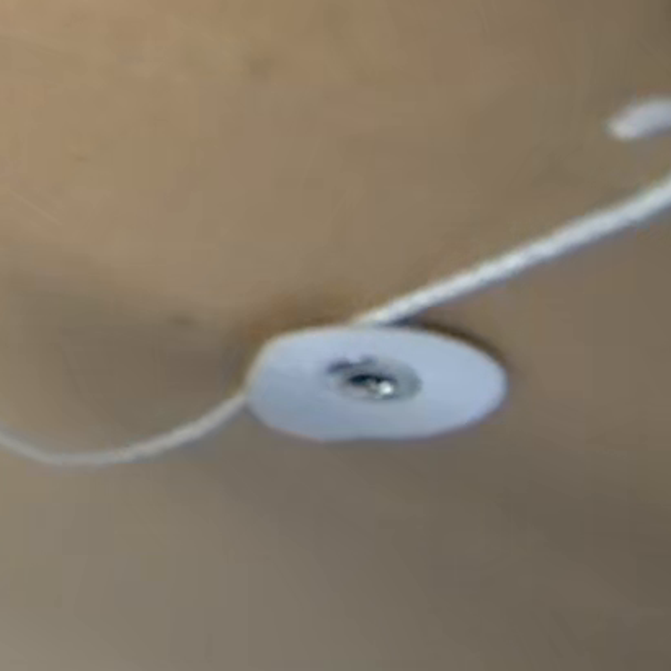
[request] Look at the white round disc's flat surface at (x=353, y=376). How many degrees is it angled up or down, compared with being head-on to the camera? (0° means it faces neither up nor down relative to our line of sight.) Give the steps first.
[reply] Normal (right, down, forward): x=0.05, y=0.90, z=-0.44
Result: down by 65°
